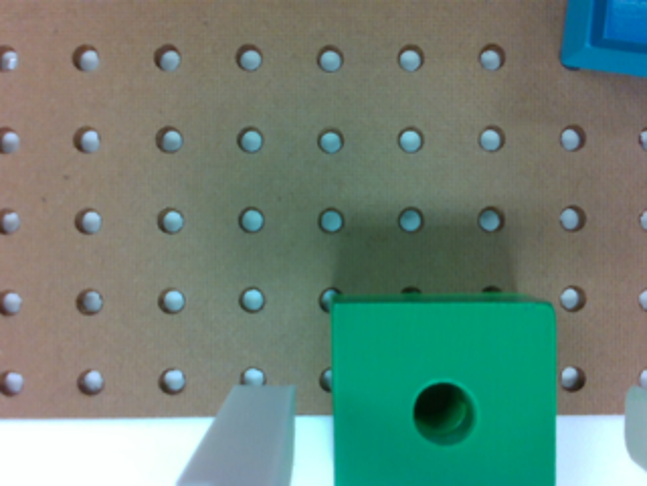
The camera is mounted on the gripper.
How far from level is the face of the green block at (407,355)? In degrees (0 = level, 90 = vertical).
1°
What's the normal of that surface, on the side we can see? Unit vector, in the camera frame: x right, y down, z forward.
x=0.00, y=0.02, z=-1.00
